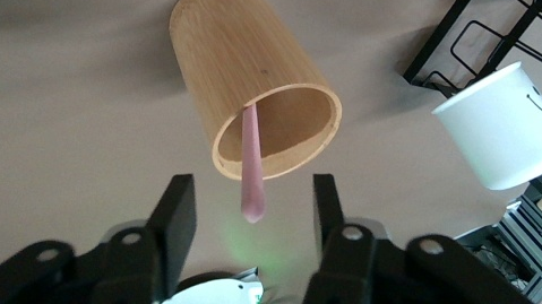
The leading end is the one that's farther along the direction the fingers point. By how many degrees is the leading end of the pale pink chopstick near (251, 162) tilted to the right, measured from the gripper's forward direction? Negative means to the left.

-5

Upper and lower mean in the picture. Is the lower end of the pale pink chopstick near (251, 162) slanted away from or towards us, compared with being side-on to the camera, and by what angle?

62 degrees towards us

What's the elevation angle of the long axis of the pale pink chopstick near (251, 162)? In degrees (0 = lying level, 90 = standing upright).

61 degrees

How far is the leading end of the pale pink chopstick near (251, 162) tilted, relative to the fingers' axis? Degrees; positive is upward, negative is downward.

7

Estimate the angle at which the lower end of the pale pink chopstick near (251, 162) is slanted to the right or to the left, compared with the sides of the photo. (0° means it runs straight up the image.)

2 degrees to the right

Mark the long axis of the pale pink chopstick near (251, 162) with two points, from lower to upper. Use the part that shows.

(254, 223) and (249, 104)

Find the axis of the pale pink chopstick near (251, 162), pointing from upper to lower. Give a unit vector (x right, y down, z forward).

x=0.06, y=0.48, z=-0.88

